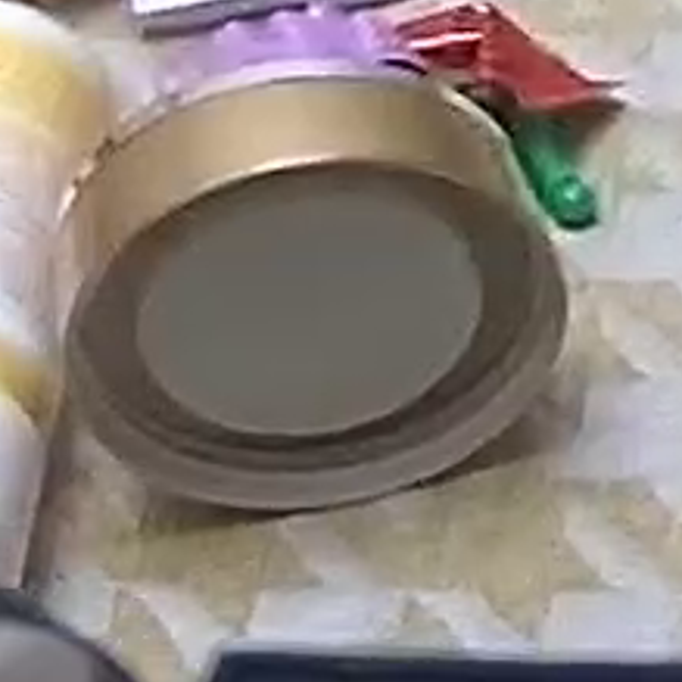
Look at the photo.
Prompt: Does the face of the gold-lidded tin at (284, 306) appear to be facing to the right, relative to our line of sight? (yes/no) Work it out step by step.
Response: Normal (right, down, forward): (0.21, 0.73, -0.65)
Result: yes

